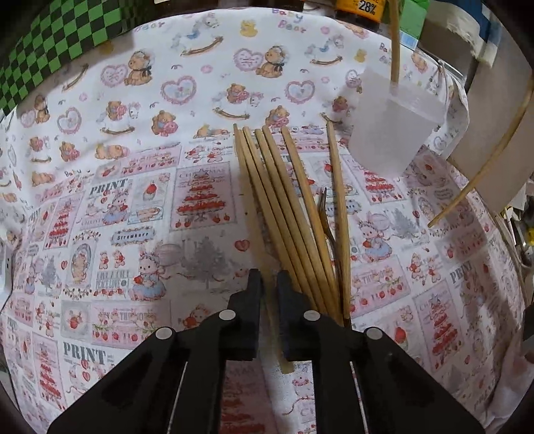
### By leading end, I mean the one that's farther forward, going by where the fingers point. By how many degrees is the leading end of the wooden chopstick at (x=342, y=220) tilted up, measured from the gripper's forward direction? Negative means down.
42

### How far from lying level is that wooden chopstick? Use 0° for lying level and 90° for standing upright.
0°.

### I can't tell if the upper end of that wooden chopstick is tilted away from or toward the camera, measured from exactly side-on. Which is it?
Away.

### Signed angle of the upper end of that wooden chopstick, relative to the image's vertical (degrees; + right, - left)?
-4

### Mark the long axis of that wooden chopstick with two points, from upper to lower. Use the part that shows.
(x=328, y=121) and (x=344, y=319)

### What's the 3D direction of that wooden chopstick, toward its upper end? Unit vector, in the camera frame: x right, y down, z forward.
x=0.14, y=-0.81, z=0.57

